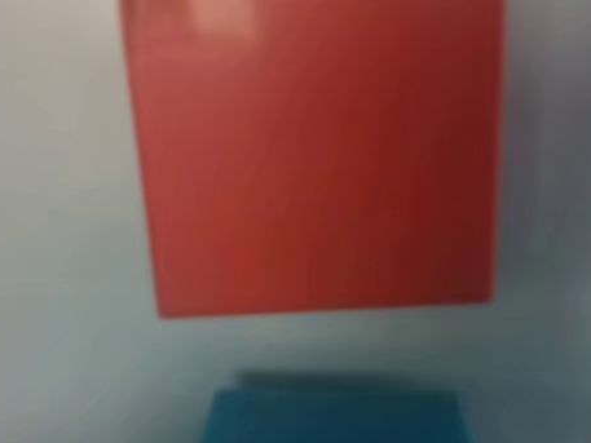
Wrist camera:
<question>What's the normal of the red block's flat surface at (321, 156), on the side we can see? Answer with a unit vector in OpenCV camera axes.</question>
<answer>[-0.02, 0.21, -0.98]</answer>
